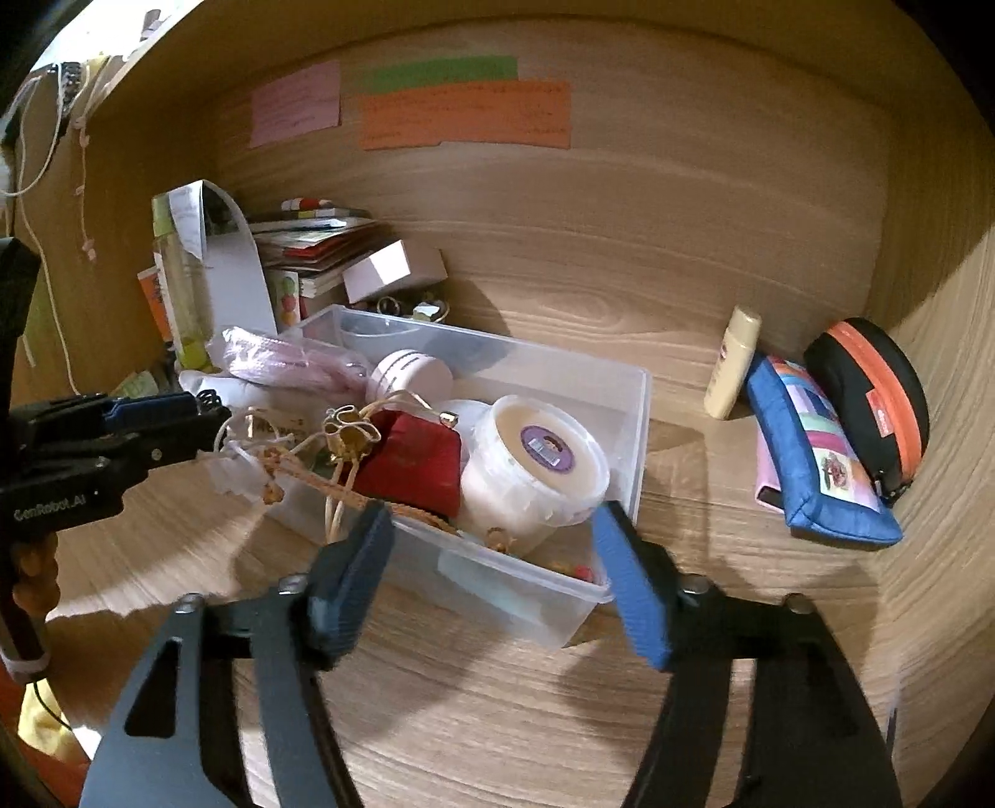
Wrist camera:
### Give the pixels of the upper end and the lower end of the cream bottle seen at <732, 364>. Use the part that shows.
<751, 310> and <711, 417>

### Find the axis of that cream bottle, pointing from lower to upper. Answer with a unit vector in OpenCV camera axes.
[0.02, -0.79, -0.62]

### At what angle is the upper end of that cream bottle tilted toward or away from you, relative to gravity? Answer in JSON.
{"direction": "toward", "degrees": 2}

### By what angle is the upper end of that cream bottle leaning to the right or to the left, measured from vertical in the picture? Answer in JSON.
{"direction": "right", "degrees": 21}

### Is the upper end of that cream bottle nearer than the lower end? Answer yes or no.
yes

